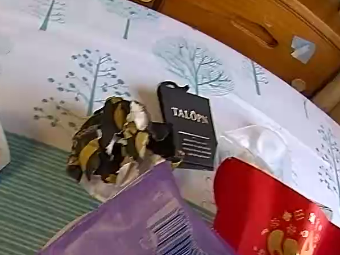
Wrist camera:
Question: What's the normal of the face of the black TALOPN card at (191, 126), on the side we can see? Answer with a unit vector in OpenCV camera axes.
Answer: x=0.57, y=-0.40, z=-0.72

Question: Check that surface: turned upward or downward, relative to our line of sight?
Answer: up

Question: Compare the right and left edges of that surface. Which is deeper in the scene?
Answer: right

